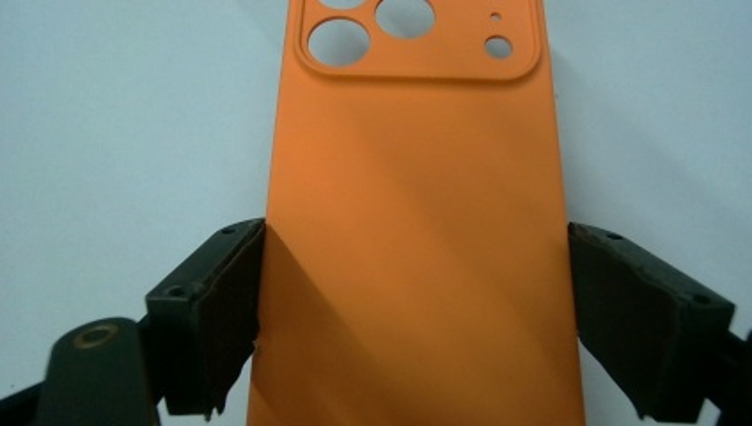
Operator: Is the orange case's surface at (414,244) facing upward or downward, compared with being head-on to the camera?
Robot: Up
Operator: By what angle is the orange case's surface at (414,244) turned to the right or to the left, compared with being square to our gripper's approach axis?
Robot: 2° left
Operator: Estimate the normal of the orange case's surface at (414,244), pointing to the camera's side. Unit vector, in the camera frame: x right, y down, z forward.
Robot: [-0.02, -0.23, -0.97]
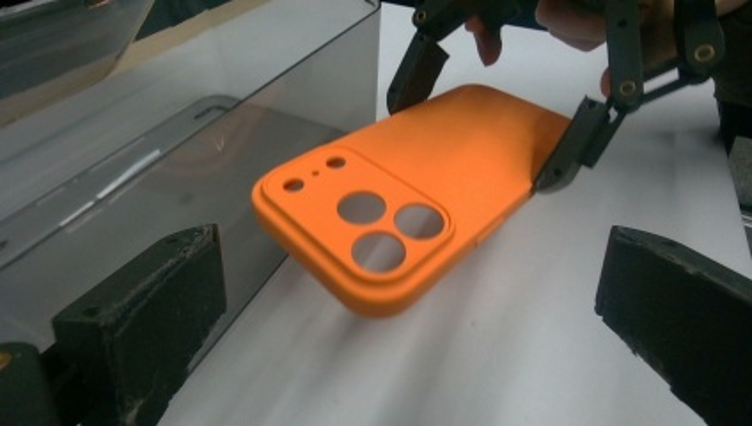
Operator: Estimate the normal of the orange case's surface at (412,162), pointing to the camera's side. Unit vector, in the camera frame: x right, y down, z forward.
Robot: [0.09, -0.72, -0.69]
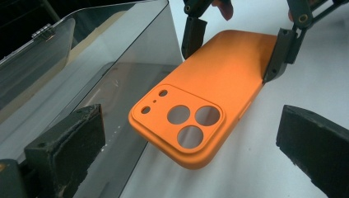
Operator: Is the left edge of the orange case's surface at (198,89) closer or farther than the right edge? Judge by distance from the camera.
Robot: Farther
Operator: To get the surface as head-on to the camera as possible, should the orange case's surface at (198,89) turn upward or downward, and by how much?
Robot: Turn it 44° down
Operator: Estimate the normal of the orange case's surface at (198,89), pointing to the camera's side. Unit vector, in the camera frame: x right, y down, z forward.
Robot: [-0.23, -0.65, -0.73]
